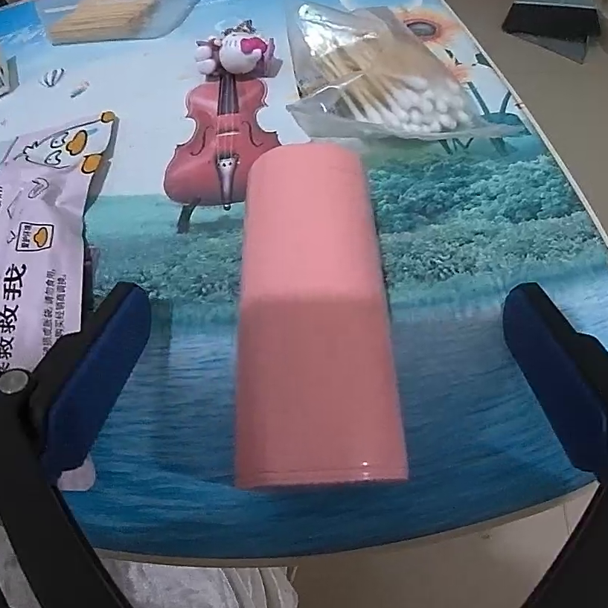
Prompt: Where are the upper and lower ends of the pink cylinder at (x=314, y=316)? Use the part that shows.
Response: (x=303, y=142) and (x=326, y=487)

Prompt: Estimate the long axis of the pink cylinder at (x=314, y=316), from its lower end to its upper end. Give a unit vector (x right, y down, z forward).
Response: (-0.04, -0.88, 0.47)

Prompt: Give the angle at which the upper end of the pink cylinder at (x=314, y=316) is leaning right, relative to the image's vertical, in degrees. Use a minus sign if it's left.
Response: -4

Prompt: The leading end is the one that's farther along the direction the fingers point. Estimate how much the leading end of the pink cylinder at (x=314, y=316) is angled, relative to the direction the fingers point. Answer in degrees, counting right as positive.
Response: -5

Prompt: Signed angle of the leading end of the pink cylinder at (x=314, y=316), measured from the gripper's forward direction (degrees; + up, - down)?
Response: 29

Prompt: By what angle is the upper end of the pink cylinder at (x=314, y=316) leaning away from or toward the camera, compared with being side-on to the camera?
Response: 31° away from the camera.

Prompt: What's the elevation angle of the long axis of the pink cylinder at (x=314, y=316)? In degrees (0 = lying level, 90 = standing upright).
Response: 0°.

